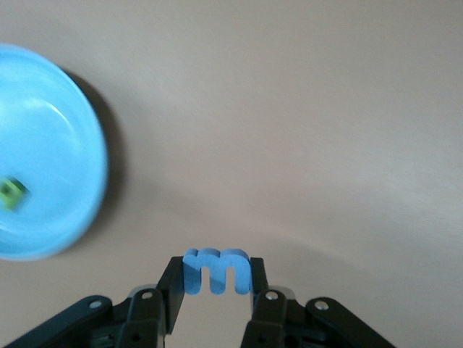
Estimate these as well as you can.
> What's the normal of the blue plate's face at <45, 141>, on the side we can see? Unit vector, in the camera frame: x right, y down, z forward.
[-0.12, 0.09, -0.99]
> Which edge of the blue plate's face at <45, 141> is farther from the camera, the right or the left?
the left edge
